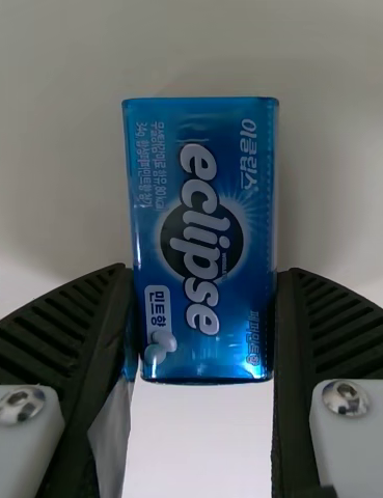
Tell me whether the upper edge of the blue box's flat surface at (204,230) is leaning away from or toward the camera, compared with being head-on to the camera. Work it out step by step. Normal (right, down, forward): [-0.10, 0.23, -0.97]
Result: toward
